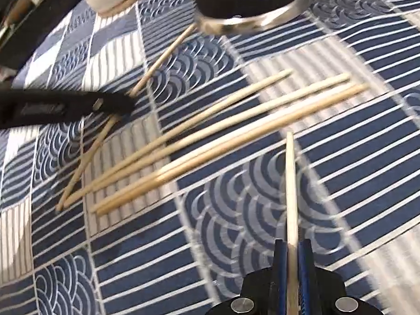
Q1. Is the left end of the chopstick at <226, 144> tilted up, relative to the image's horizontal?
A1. no

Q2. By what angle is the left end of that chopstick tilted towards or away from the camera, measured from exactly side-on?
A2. away from the camera by 6 degrees

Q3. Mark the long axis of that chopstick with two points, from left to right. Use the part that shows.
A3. <92, 213> and <365, 85>

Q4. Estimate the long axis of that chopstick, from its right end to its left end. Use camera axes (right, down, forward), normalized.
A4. (-0.90, 0.42, 0.15)

